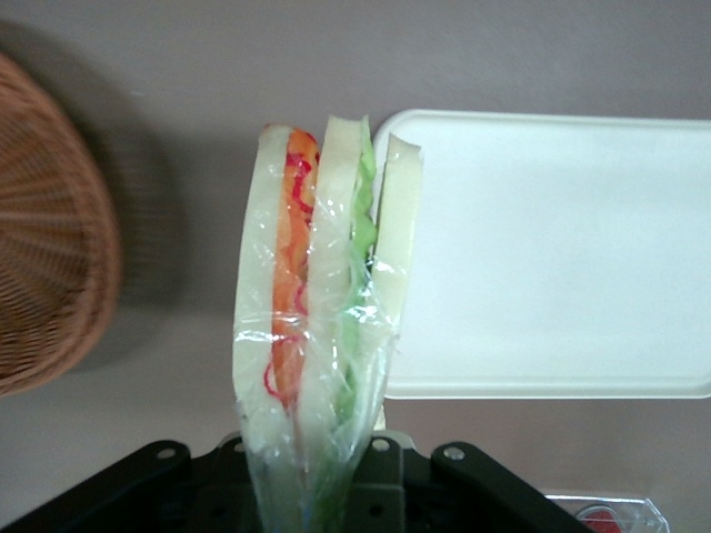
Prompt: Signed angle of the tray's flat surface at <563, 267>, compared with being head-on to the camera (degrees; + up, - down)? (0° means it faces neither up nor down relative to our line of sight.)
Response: -24

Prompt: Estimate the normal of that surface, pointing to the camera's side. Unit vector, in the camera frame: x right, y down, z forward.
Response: [0.05, 0.36, -0.93]

